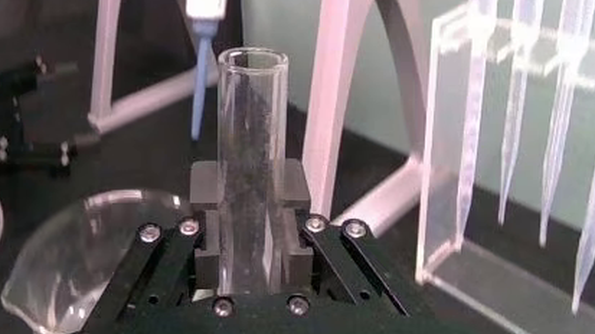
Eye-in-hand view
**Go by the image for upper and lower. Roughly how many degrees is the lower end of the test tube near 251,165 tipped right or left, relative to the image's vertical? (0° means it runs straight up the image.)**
3° left

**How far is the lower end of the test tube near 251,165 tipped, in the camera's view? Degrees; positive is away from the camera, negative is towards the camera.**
26

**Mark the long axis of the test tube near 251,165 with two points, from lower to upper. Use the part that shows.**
245,296 and 256,48

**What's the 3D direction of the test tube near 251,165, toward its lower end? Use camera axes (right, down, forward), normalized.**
[-0.07, 0.91, 0.41]

